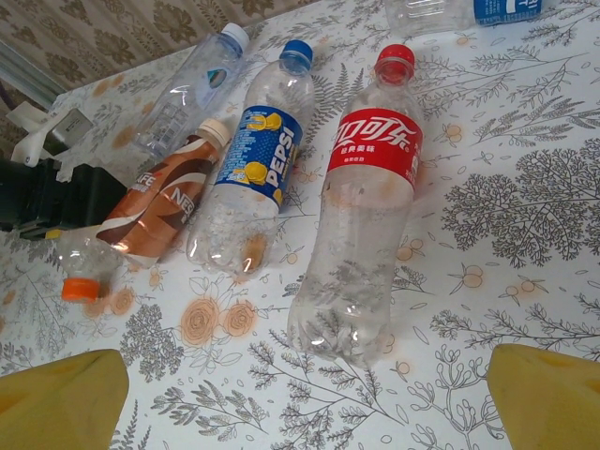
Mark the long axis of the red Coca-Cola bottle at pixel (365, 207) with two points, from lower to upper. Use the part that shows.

(338, 361) and (393, 44)

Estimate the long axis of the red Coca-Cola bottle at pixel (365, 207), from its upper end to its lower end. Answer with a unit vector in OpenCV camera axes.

(-0.21, 0.94, -0.25)

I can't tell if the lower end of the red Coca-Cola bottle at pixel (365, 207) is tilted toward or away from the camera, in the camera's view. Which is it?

toward

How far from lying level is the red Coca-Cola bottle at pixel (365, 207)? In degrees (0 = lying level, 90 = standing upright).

6 degrees

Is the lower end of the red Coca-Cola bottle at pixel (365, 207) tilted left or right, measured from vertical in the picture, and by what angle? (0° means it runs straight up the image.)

left by 10 degrees

